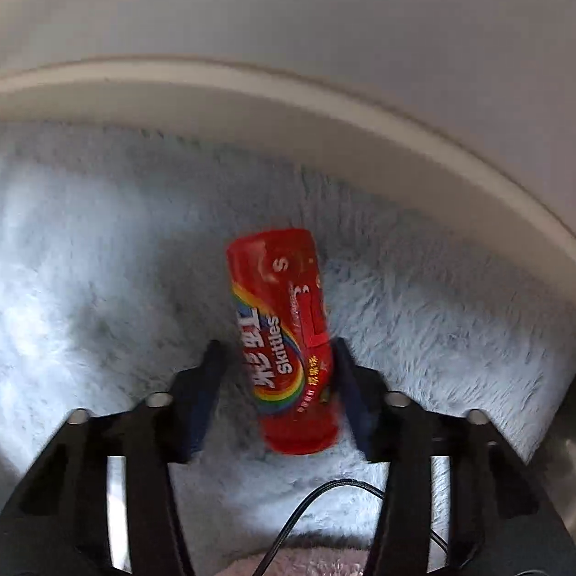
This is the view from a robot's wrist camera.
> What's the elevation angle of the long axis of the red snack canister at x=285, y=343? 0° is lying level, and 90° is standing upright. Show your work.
Ends: lower x=304, y=454; upper x=267, y=231
Axis, upper to lower (right, down, forward): (0.15, 0.98, 0.15)
Up: (0.02, 0.05, -1.00)
Result: 6°
